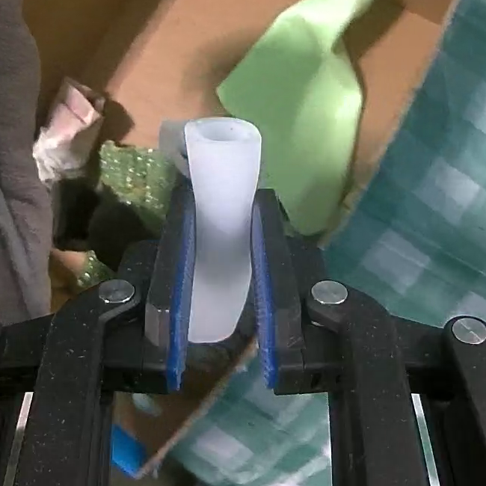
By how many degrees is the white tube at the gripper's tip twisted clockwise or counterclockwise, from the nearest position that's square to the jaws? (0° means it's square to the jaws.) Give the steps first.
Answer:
Ends: upper (224, 118); lower (219, 343)
Axis, lower to upper (right, down, forward): [0.04, -0.83, -0.55]
Fingers: [-0.04, -0.56, 0.83]
Result: Clockwise by 1°.
